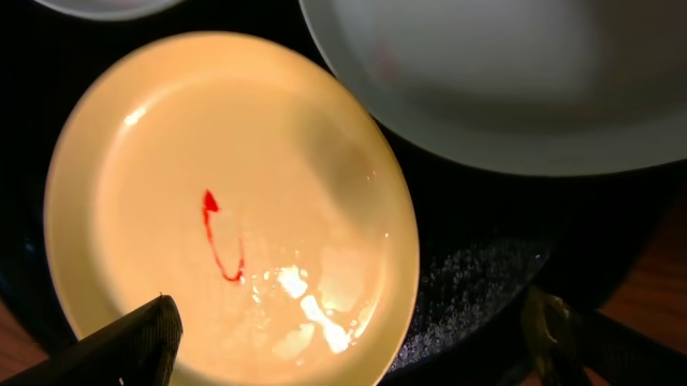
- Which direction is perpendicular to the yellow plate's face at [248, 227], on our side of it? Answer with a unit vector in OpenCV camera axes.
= x=-0.24, y=0.11, z=-0.97
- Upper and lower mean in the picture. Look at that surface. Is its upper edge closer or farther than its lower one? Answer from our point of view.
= Closer
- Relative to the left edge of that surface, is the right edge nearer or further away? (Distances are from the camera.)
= Nearer
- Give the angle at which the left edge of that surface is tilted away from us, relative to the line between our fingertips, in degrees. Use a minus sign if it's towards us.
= 14
